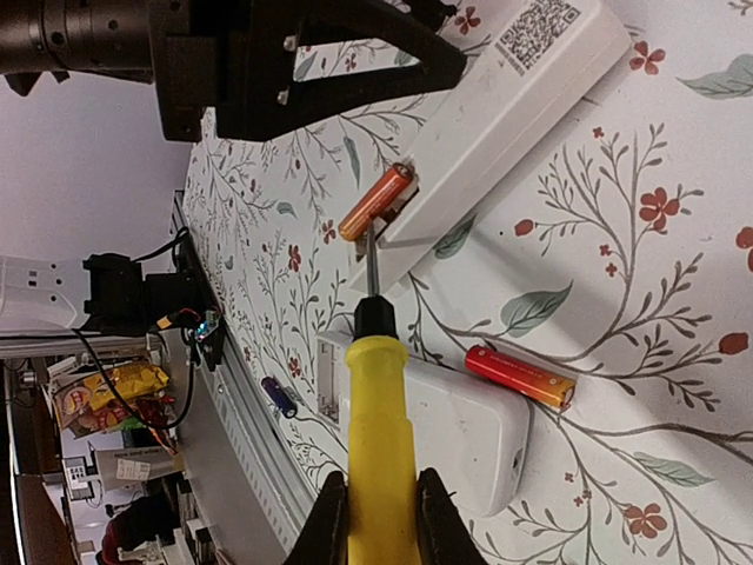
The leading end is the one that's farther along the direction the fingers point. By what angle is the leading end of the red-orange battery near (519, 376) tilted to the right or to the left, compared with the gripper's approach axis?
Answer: left by 40 degrees
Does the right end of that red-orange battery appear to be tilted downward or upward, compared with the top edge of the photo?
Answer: down
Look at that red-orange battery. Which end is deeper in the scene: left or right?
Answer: left
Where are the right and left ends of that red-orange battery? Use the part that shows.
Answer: (571, 398) and (467, 354)
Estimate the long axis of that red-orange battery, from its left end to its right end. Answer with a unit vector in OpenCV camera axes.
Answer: [0.64, 0.23, -0.74]
